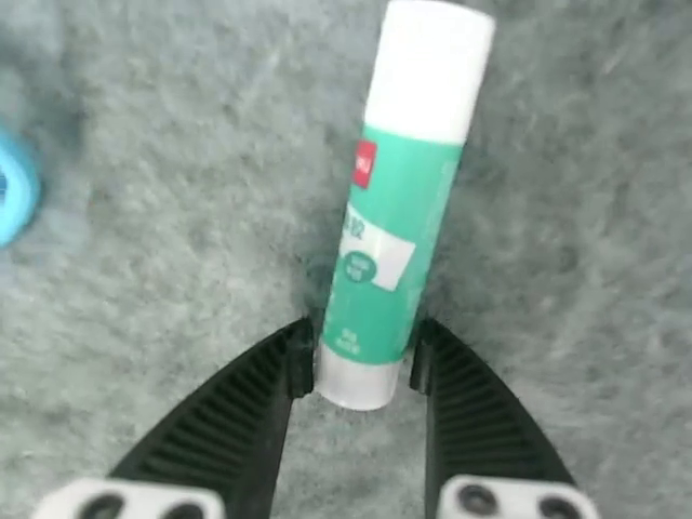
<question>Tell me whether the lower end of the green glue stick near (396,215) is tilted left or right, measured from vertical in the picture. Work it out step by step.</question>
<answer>Ends: lower (346,407); upper (451,2)
Result: left</answer>
